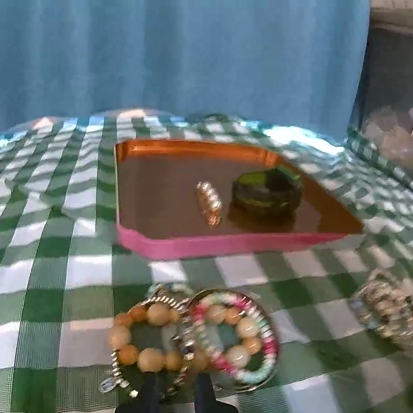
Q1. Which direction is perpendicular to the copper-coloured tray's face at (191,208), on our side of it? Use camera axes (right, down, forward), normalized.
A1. x=0.13, y=-0.87, z=-0.48

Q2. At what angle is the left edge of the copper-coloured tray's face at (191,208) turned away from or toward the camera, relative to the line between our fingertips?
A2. Toward the camera by 3°.

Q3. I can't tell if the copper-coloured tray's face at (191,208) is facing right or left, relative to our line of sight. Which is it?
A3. Right.

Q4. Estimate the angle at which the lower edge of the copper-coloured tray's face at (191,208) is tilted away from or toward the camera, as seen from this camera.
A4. Toward the camera by 61°.

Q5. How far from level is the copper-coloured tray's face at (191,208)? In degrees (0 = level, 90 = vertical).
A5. 0°.

